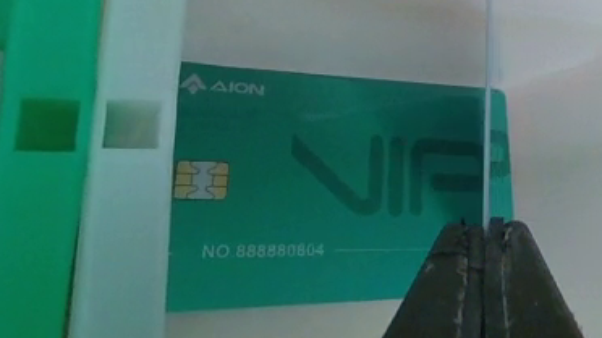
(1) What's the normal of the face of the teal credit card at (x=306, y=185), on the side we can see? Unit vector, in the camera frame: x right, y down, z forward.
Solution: x=0.29, y=-0.07, z=-0.96
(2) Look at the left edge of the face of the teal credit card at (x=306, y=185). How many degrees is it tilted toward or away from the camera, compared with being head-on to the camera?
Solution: toward by 17 degrees
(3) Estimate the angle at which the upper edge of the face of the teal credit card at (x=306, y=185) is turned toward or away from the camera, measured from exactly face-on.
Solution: away by 3 degrees
